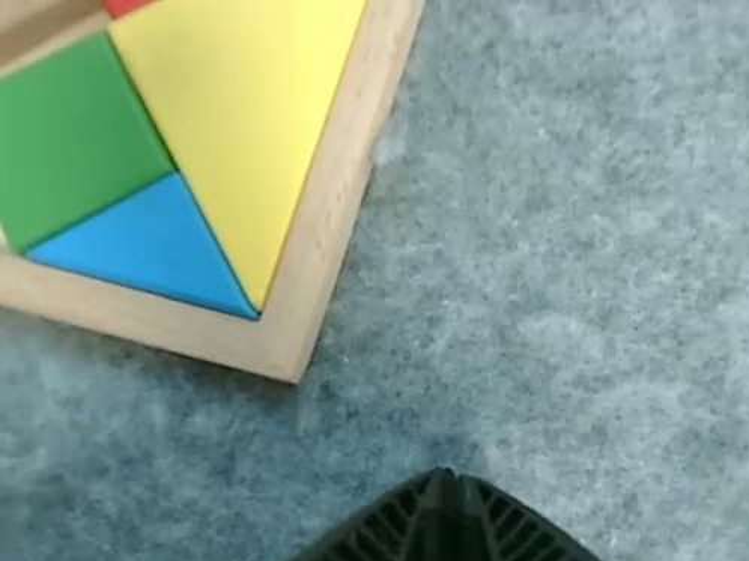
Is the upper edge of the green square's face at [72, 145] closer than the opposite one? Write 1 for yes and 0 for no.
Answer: 0
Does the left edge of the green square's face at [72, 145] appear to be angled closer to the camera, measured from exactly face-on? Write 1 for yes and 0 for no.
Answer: 0
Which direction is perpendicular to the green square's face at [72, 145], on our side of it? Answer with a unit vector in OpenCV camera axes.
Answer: x=-0.15, y=-0.25, z=-0.96
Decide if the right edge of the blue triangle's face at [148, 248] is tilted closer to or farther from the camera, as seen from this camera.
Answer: closer
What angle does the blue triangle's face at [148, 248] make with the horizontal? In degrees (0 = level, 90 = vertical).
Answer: 1 deg
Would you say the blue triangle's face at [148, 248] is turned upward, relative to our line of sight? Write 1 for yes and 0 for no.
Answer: 1
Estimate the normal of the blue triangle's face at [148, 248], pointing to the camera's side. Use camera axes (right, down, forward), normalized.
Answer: x=-0.16, y=-0.27, z=-0.95
